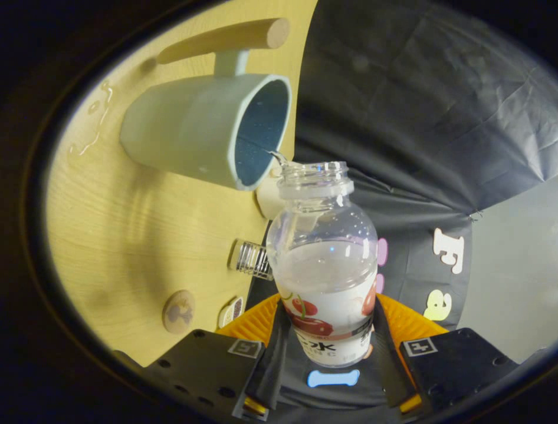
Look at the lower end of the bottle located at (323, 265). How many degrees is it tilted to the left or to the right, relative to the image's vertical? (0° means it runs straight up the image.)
right by 8°
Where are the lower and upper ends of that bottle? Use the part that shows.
(339, 367) and (311, 160)
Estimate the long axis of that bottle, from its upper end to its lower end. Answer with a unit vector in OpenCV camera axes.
(0.10, 0.99, 0.02)
